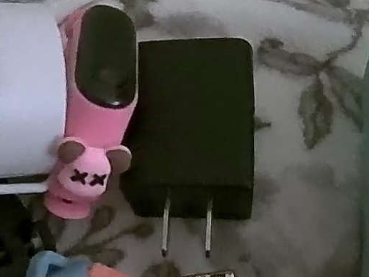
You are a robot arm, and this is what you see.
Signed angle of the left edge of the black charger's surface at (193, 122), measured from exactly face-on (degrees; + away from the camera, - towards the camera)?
1
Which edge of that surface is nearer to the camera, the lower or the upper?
The lower edge
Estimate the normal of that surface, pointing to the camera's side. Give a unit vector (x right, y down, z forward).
[-0.03, -0.46, -0.89]
